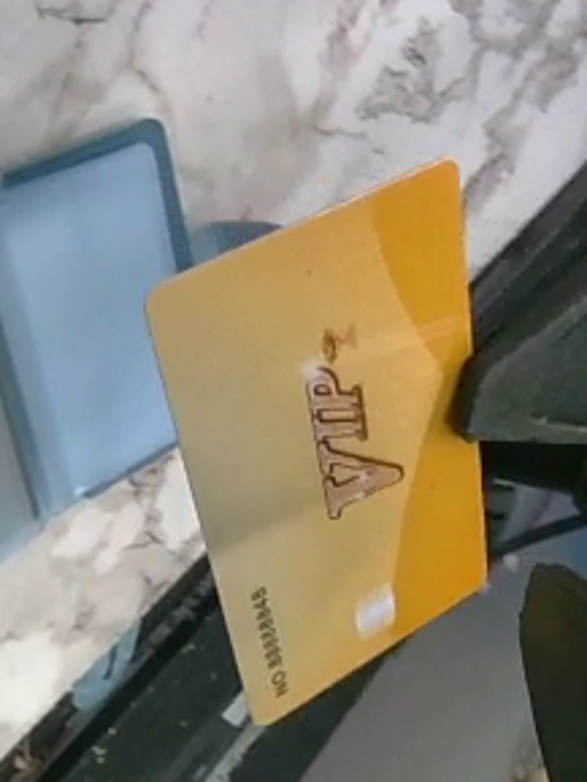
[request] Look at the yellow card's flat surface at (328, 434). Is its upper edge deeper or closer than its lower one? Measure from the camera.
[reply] Closer
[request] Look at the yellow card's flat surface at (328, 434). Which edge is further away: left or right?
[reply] Right
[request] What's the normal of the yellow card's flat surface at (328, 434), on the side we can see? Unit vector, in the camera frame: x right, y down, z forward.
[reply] x=0.53, y=0.35, z=-0.77
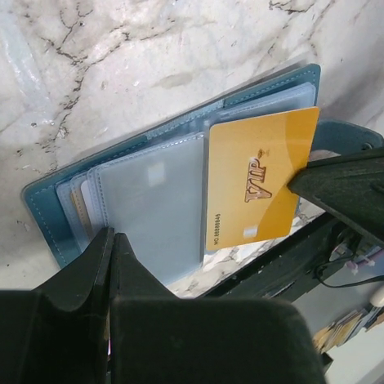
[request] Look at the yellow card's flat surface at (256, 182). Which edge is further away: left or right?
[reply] Right
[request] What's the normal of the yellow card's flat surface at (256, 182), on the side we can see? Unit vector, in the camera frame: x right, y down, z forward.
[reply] x=0.33, y=0.55, z=-0.77
